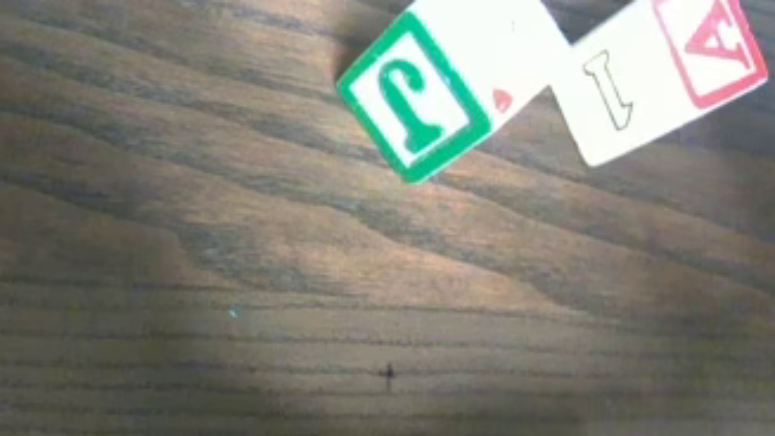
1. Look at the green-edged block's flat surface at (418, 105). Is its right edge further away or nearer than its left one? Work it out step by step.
Normal (right, down, forward): x=-0.58, y=0.51, z=-0.63
Result: Nearer
